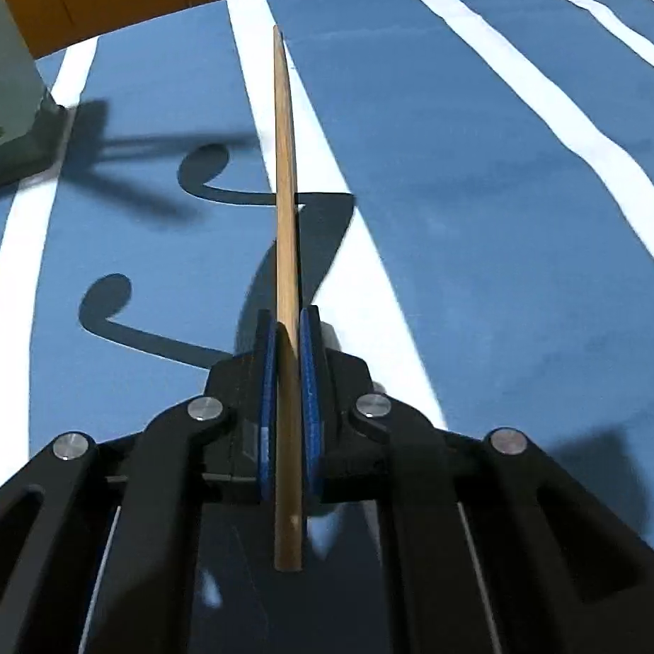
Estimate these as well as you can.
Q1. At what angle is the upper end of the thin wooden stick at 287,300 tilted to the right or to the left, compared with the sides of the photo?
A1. 1 deg left

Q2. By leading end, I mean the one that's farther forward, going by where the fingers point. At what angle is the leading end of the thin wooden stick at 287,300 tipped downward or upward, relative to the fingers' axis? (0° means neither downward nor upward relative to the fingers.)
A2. 35 deg up

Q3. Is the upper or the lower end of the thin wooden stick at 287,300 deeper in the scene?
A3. upper

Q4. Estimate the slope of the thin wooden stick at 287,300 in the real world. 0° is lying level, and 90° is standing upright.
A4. 0 deg

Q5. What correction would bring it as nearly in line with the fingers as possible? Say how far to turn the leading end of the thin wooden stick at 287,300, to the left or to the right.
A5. turn it 1 deg right

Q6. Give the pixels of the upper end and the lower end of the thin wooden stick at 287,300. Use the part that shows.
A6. 282,25 and 293,570

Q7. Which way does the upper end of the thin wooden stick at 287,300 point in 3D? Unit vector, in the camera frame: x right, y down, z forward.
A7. [-0.07, -0.90, 0.42]

